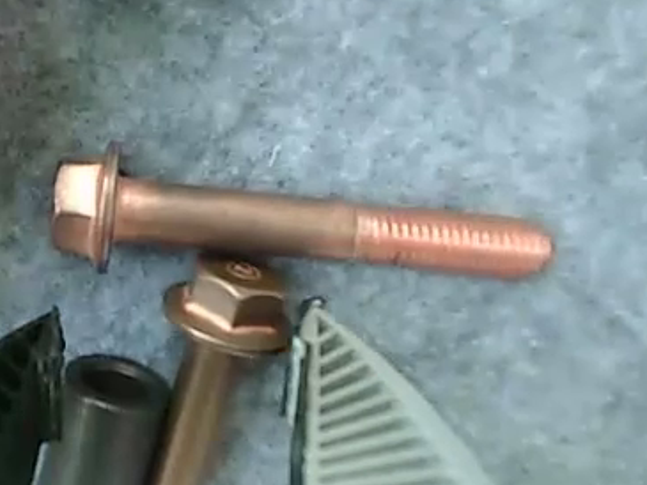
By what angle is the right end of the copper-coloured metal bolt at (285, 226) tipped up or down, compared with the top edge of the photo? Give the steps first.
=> Ends: right (551, 254); left (53, 202)
Result: 6° down
